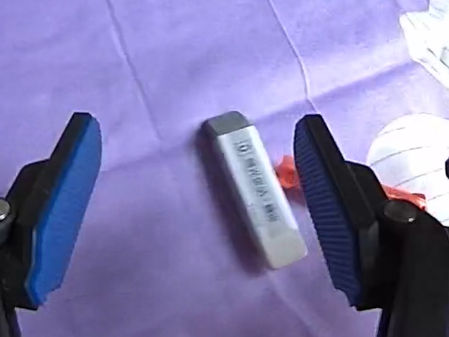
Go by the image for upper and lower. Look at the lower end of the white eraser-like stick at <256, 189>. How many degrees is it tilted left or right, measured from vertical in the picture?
Right by 22 degrees
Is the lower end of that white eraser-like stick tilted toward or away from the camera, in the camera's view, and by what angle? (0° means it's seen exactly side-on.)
Toward by 7 degrees
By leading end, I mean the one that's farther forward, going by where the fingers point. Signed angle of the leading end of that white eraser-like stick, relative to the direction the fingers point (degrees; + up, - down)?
42
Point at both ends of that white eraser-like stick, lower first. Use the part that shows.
<287, 266> and <225, 111>
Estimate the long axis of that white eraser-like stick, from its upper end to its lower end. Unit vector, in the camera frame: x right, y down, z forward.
[0.35, 0.92, -0.18]
